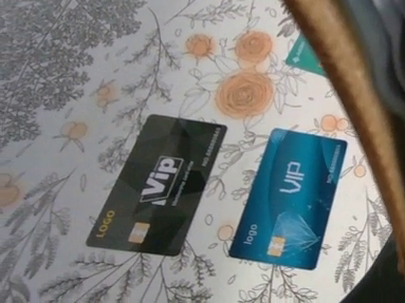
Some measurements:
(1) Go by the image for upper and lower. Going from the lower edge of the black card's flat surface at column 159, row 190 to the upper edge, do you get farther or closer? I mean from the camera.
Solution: Farther.
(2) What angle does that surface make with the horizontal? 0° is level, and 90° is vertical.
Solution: 0°.
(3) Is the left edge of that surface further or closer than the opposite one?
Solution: Further.
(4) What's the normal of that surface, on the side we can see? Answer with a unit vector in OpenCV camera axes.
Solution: [-0.28, -0.35, -0.90]
